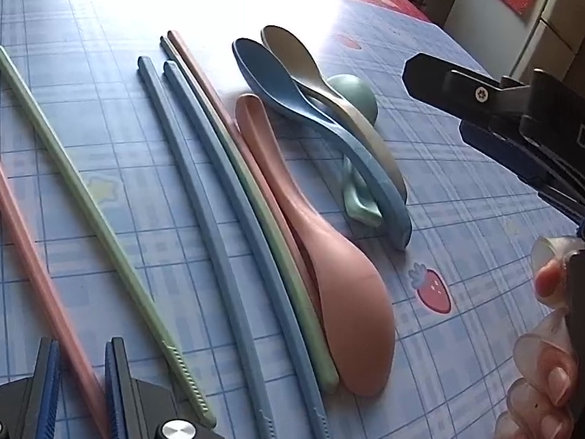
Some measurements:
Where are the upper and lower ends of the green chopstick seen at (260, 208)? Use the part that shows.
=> (164, 35) and (332, 391)
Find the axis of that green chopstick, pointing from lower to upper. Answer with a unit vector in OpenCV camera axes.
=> (-0.40, -0.79, 0.47)
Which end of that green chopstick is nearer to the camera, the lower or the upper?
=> Lower
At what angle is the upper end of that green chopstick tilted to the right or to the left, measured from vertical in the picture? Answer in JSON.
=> {"direction": "left", "degrees": 25}
